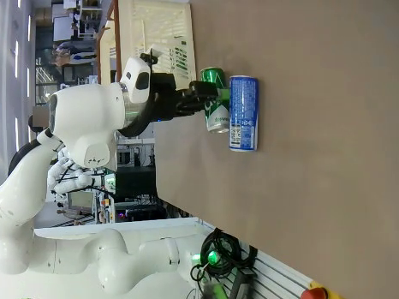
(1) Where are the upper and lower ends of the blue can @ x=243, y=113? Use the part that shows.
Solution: x=242, y=75 and x=243, y=151
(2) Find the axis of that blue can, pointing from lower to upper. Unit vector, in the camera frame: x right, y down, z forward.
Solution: [0.01, -1.00, -0.09]
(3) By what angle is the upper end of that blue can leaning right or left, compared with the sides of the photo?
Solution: Left by 1 degree
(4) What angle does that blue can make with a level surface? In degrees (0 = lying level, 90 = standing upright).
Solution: 0 degrees
